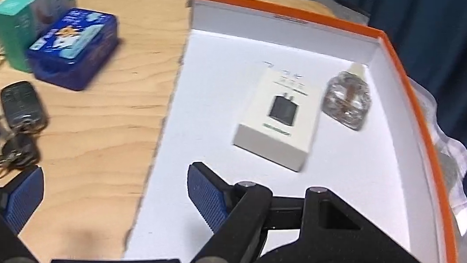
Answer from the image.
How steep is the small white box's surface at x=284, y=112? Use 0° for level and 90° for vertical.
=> 1 degree
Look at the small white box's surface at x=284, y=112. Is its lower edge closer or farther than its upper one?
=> Closer
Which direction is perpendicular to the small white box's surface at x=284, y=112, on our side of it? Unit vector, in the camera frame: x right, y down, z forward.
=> (0.19, -0.62, -0.76)
